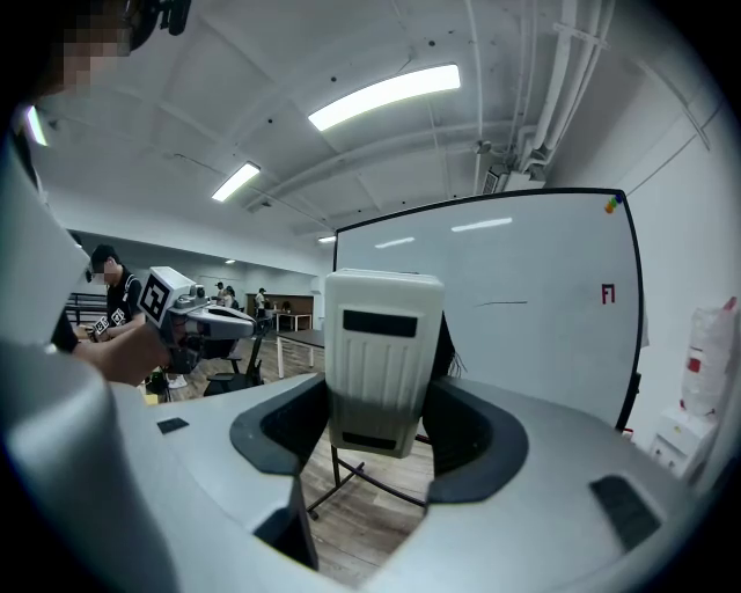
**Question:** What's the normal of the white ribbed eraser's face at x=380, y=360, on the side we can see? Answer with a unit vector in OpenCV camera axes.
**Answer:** (-0.12, 0.14, -0.98)

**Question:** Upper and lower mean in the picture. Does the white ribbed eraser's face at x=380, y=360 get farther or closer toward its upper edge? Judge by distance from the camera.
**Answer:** Closer

